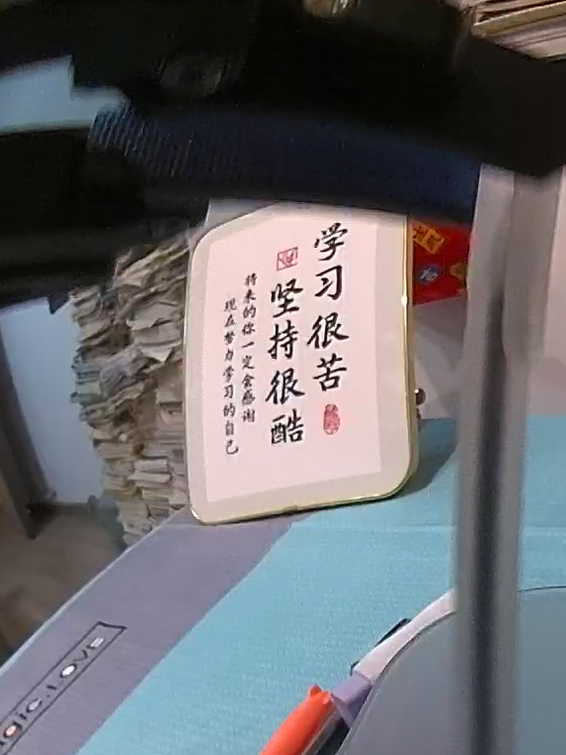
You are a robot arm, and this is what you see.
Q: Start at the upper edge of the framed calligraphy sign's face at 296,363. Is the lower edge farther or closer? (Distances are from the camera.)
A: closer
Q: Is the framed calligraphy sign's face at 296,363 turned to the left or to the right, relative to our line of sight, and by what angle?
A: left by 33 degrees
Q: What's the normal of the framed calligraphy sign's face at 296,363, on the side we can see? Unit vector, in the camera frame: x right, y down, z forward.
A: [-0.55, -0.16, -0.82]
